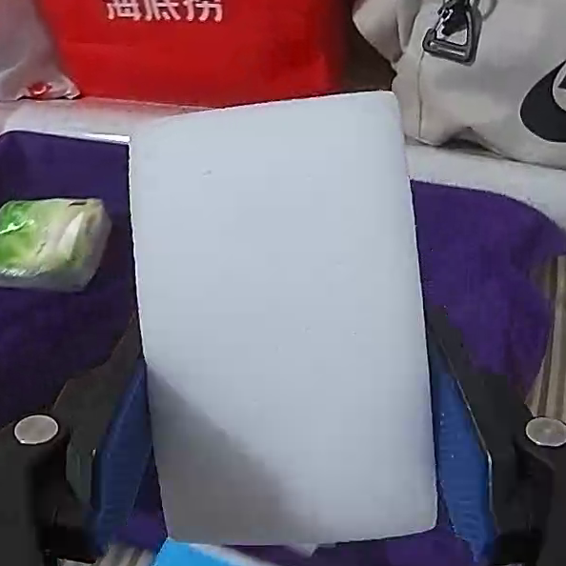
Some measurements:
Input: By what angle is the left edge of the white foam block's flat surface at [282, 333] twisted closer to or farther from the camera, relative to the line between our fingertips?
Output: farther by 3 degrees
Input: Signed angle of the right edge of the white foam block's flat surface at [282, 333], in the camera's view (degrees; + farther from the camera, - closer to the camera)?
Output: -4
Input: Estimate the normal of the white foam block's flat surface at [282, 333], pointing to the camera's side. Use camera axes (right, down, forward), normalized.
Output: [-0.07, -0.03, -1.00]
